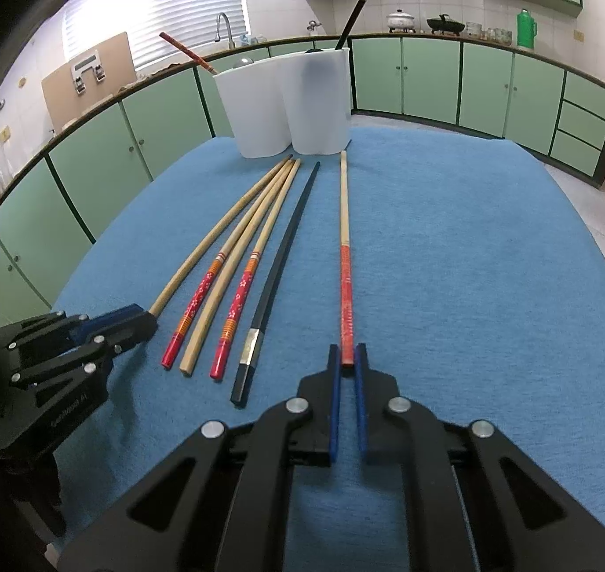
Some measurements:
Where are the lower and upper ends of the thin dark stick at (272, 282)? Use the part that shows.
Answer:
(236, 406) and (319, 162)
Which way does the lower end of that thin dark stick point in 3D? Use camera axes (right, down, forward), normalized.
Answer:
x=-0.19, y=0.76, z=-0.62
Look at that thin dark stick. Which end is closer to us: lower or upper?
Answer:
the lower end
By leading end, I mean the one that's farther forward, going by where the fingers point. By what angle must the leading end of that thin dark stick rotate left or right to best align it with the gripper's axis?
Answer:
turn it 6° left
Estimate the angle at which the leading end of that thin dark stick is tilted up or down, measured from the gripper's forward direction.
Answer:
36° up
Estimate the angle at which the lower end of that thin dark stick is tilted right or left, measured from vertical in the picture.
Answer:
19° left
